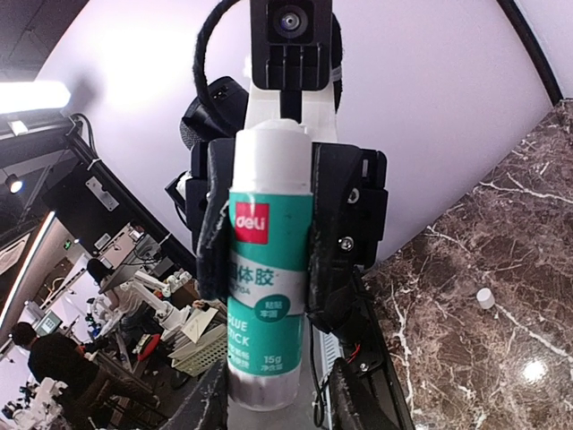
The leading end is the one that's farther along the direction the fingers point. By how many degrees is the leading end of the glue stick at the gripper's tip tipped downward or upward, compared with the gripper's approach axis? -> 68 degrees up
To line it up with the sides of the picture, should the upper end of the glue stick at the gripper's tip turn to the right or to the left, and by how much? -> turn it 3 degrees left
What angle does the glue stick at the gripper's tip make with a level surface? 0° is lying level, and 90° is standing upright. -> 43 degrees
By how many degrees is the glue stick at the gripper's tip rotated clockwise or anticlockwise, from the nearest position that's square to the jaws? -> 4 degrees clockwise
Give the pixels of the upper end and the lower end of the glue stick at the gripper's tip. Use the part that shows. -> (279, 119) and (261, 410)
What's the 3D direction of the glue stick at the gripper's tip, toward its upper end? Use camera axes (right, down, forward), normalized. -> x=0.06, y=-1.00, z=-0.06
